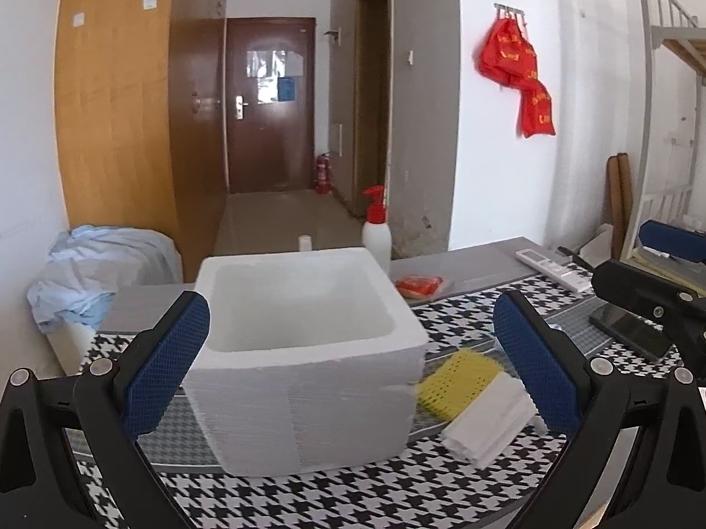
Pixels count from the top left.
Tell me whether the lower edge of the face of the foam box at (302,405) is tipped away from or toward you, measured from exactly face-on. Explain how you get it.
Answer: Normal (right, down, forward): x=0.25, y=0.44, z=-0.86
Result: away
